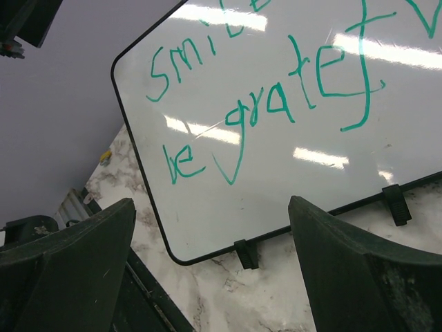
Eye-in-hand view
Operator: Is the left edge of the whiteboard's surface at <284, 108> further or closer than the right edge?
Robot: further
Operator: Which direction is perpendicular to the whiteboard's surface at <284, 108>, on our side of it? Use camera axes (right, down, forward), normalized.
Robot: x=-0.45, y=-0.02, z=-0.89
